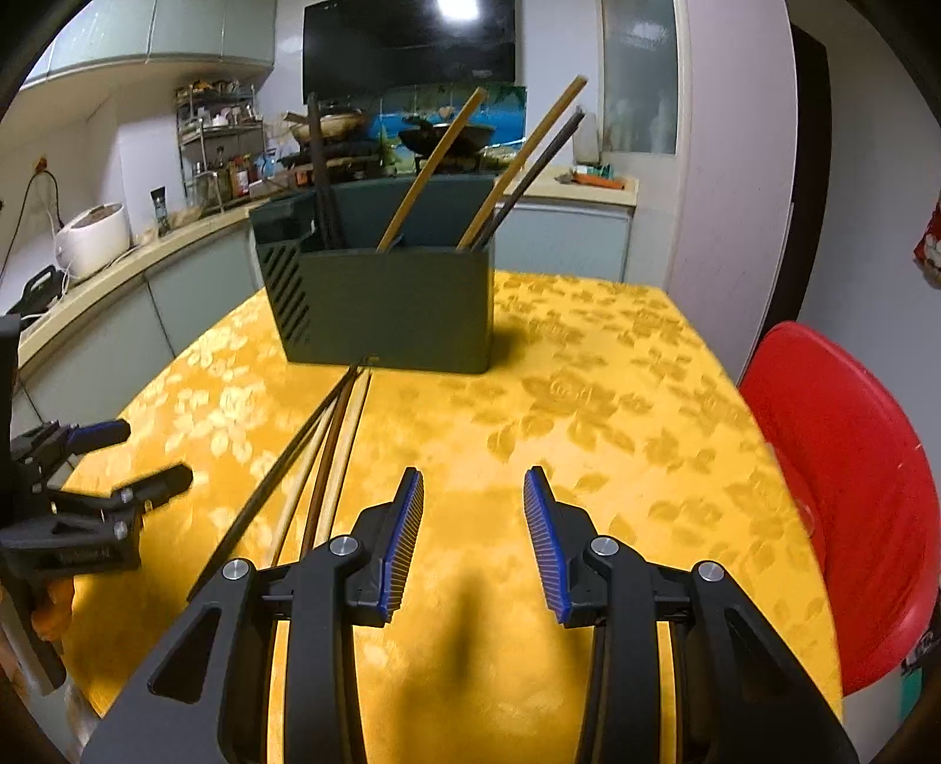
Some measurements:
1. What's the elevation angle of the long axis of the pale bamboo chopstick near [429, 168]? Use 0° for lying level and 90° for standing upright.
50 deg
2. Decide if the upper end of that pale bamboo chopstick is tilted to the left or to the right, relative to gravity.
to the right
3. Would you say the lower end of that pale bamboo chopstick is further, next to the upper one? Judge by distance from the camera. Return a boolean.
true
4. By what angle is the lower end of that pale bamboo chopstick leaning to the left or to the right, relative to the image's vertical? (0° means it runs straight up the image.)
33 deg to the left
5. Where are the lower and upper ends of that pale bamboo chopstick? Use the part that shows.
[380, 252] and [484, 89]
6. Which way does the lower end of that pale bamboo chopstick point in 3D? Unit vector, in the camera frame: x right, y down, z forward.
x=-0.52, y=0.41, z=0.75
